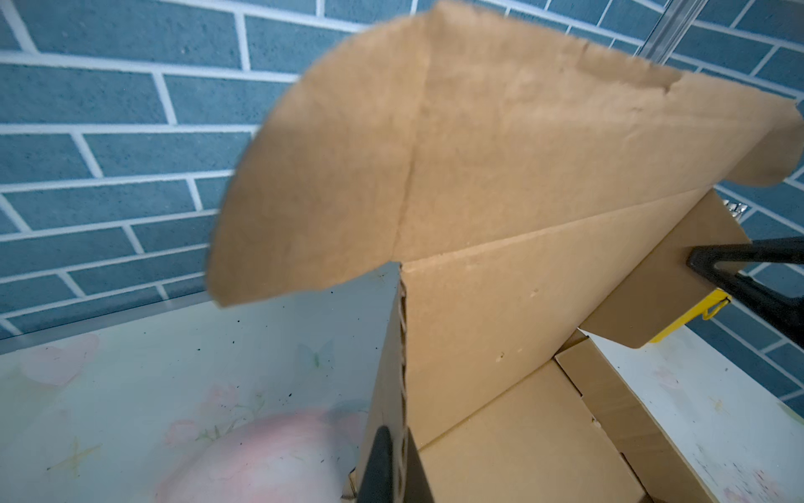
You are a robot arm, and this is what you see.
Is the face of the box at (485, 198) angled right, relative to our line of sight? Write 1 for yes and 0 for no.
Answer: 1
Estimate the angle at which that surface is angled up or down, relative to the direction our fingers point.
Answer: 22 degrees down
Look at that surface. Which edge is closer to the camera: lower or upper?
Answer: upper
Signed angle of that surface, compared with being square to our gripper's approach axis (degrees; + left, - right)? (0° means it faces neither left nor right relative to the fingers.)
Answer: -28
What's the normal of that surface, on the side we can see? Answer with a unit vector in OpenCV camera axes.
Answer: (0.47, 0.63, -0.62)
